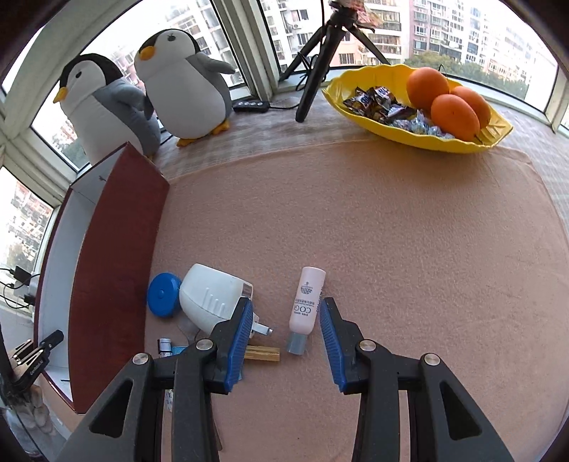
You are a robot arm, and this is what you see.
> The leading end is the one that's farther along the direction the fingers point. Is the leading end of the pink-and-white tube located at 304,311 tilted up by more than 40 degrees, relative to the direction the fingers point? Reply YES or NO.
YES
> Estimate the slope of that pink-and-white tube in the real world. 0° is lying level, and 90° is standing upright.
6 degrees.
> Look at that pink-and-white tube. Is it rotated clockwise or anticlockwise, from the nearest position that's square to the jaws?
Clockwise.
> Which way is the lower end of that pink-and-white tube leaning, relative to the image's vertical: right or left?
Left.
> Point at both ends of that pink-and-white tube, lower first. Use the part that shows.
295,354 and 312,266
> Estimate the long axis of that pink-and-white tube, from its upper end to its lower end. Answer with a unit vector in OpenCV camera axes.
(-0.20, 0.92, -0.32)
